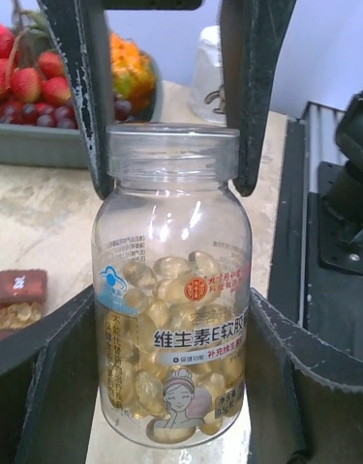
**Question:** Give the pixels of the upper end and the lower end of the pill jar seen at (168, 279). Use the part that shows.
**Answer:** (172, 124) and (165, 448)

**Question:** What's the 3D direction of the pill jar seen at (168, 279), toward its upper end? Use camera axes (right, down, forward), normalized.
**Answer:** x=0.02, y=-1.00, z=-0.08

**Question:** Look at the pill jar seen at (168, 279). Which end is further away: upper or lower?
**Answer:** The lower end.

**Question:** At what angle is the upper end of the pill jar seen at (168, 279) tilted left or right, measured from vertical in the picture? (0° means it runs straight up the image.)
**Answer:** 1° right.

